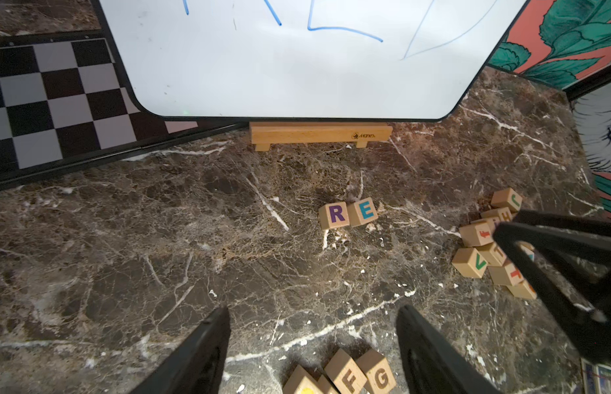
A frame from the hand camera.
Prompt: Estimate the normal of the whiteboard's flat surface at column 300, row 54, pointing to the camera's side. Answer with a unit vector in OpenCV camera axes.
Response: x=0.26, y=0.77, z=-0.59

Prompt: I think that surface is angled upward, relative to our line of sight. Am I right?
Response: no

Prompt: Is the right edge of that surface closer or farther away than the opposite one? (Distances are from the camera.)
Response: farther away

